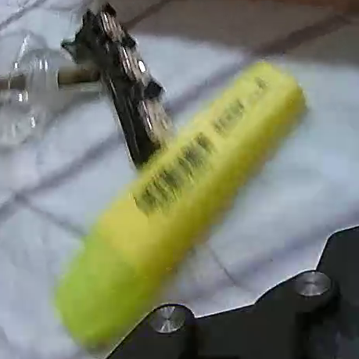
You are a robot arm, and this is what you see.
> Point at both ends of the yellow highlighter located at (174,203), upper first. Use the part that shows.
(290,76) and (69,333)
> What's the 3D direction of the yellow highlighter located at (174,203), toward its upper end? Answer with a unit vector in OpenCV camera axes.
(0.68, -0.73, 0.03)
